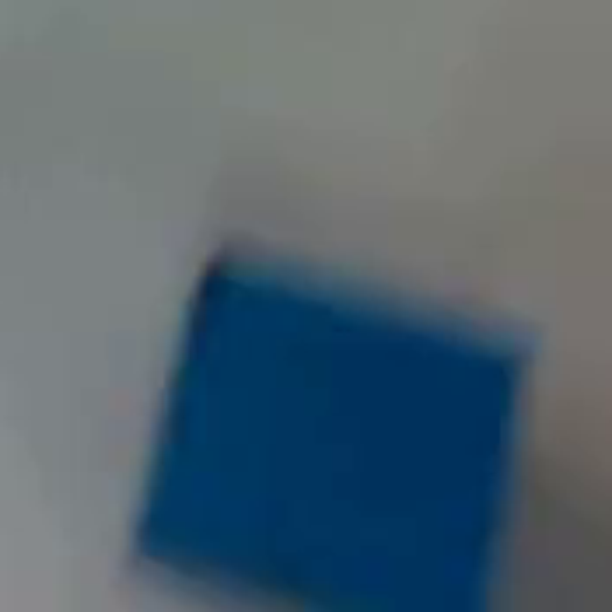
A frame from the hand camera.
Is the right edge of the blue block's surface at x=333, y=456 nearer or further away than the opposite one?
Further away.
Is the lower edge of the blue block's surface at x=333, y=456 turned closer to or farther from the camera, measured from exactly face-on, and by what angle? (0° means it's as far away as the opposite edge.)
8° closer to the camera.
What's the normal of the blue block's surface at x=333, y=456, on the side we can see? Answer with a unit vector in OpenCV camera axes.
(0.16, -0.20, -0.97)
